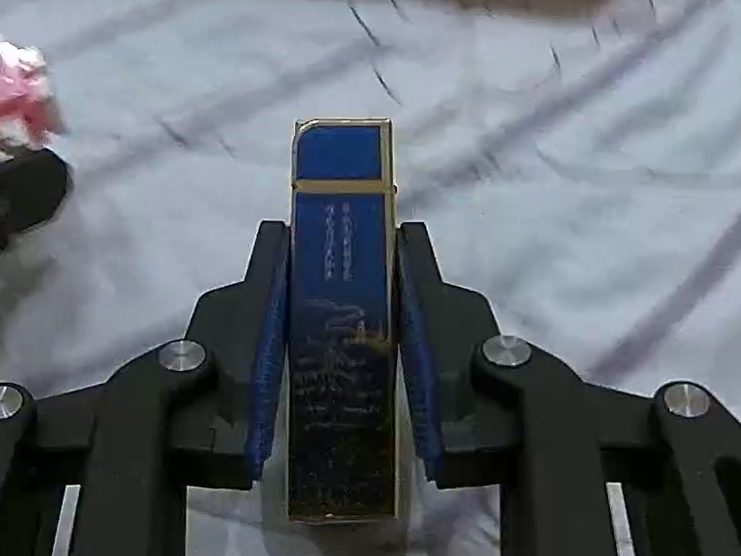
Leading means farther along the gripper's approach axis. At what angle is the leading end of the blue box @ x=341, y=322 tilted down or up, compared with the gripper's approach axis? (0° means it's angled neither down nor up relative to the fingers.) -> 49 degrees up.
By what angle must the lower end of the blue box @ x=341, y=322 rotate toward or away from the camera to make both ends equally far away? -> Turn it 4 degrees away from the camera.
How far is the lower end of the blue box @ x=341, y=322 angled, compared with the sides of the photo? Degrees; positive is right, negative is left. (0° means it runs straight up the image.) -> 0
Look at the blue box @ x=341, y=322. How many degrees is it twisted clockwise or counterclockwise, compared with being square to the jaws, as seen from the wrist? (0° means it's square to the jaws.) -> 0 degrees.
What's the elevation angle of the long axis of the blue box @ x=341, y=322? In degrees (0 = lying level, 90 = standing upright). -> 21 degrees.
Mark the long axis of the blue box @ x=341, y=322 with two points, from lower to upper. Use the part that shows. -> x=341, y=522 and x=341, y=119
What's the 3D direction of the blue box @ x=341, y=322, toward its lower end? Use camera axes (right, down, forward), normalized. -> (0.01, 0.99, -0.14)
